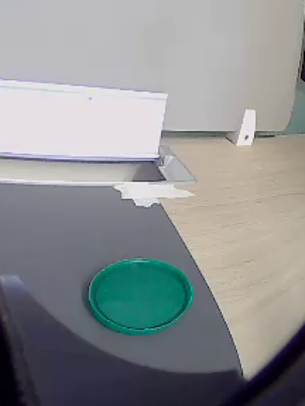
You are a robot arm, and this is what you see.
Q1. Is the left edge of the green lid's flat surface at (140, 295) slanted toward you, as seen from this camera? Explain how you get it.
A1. Normal (right, down, forward): (0.24, -0.82, -0.53)
Result: Yes

